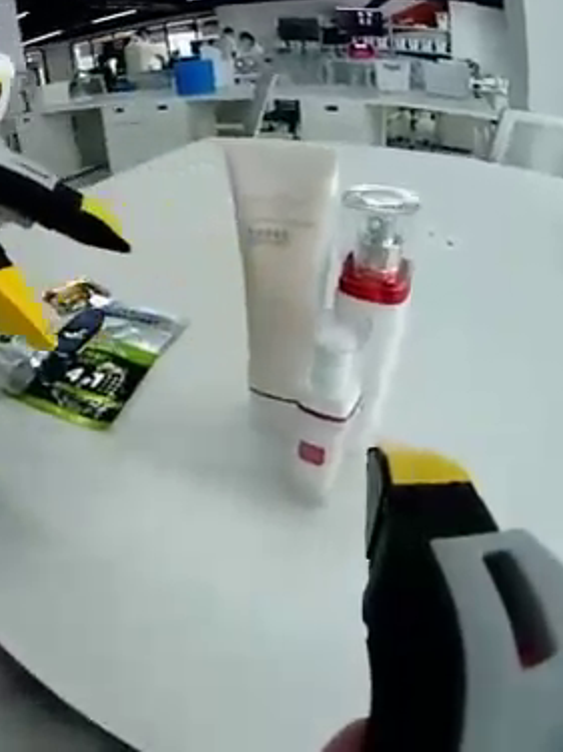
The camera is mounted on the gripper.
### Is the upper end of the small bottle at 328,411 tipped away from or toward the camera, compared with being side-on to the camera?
Toward the camera.

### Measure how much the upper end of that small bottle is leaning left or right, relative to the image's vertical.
Right by 12°.

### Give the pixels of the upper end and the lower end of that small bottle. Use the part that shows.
343,323 and 307,499

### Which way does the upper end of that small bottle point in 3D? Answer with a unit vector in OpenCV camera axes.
[0.07, -0.82, -0.57]

